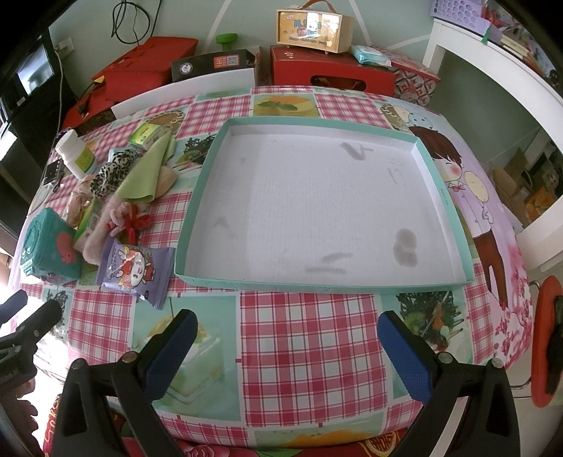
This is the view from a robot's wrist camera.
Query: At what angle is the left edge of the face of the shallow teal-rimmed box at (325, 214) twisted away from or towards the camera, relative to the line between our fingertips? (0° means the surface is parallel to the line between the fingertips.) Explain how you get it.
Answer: Normal (right, down, forward): x=-0.01, y=-0.50, z=-0.86
Line between the fingertips: x=1.00, y=0.00, z=-0.01
Result: 0°
